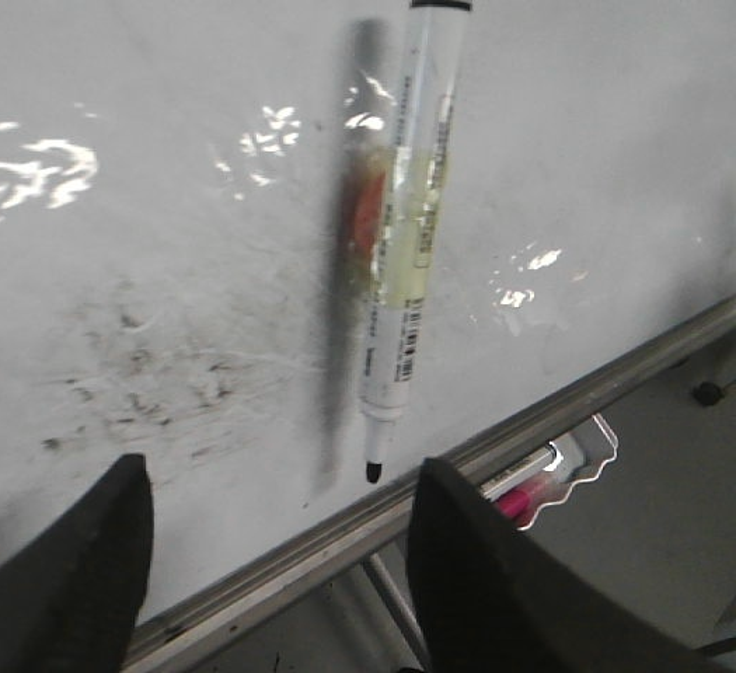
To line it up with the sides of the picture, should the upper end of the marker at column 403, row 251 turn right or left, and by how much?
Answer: turn it left by 8°
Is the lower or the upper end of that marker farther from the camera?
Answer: lower
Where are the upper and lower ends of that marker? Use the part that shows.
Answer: column 438, row 0 and column 372, row 482
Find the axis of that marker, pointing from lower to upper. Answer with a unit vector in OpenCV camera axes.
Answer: [0.12, -0.96, -0.27]
